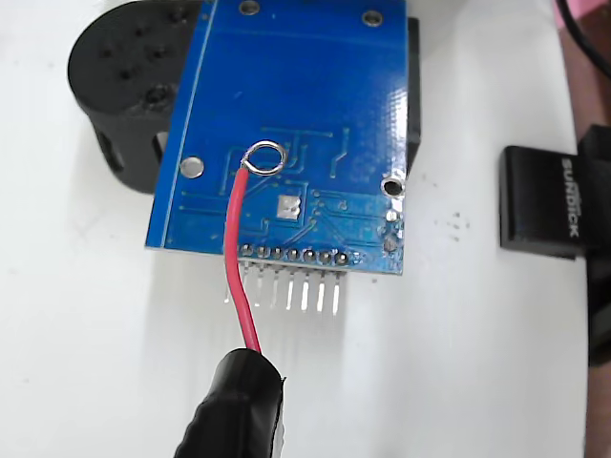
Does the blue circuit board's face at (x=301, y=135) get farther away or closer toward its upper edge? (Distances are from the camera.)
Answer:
farther away
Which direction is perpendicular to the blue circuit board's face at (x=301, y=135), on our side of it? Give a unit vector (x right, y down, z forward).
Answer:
[-0.01, -0.39, -0.92]
